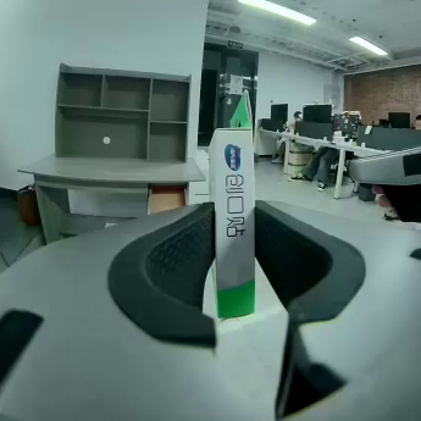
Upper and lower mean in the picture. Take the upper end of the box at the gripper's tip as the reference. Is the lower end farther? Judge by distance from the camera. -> Yes.
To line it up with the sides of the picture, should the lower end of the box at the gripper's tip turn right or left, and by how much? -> Turn it left by 1 deg.
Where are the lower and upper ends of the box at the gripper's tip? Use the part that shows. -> [235, 319] and [232, 128]
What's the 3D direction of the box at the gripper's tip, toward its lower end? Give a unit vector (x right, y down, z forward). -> x=0.02, y=0.97, z=0.26
